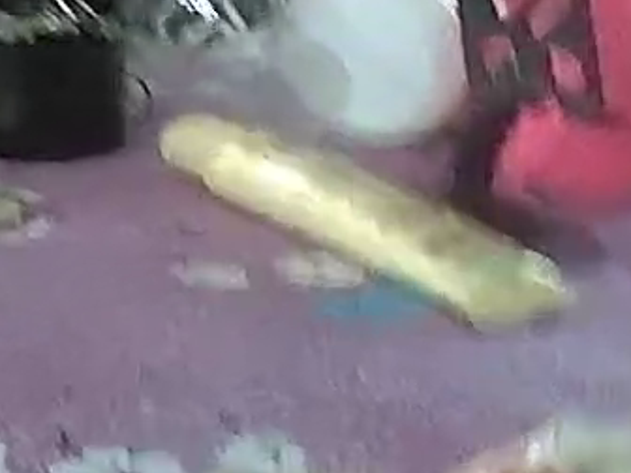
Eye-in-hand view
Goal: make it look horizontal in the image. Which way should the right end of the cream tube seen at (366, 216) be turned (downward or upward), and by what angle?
Turn it 26 deg upward
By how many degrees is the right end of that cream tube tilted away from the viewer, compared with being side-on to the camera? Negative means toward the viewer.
-32
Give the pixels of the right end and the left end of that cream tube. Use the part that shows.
(559, 320) and (164, 129)
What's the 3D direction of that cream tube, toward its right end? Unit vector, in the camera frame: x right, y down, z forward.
(0.75, 0.39, -0.53)
